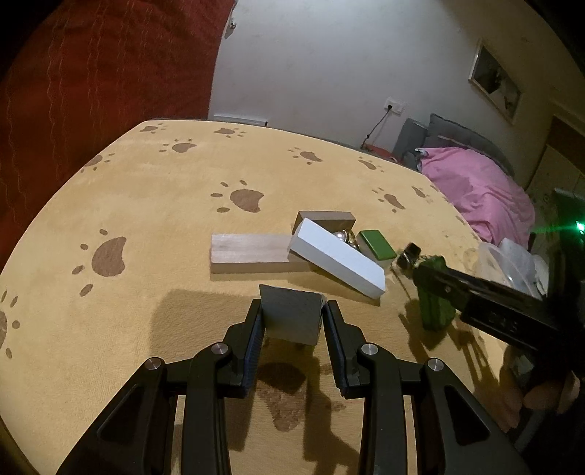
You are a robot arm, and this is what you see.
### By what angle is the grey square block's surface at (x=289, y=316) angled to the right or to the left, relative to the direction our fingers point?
left by 8°

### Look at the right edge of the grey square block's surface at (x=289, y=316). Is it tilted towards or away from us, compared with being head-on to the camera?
towards

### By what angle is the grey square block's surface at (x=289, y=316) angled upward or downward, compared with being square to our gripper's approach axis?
down by 9°

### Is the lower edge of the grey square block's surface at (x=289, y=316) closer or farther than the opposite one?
farther

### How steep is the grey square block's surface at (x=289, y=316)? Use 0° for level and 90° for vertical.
72°

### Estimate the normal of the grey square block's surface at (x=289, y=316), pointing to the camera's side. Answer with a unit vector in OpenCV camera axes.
x=-0.14, y=0.37, z=-0.92

